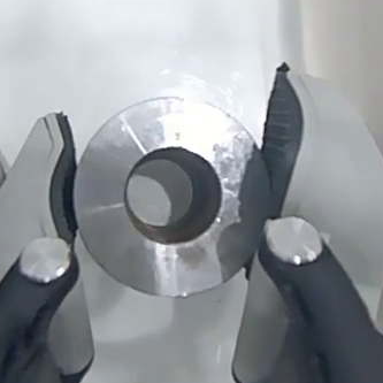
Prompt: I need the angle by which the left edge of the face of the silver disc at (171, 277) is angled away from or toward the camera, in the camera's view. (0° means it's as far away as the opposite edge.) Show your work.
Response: Normal (right, down, forward): [0.03, -0.11, -0.99]
Result: 0 degrees

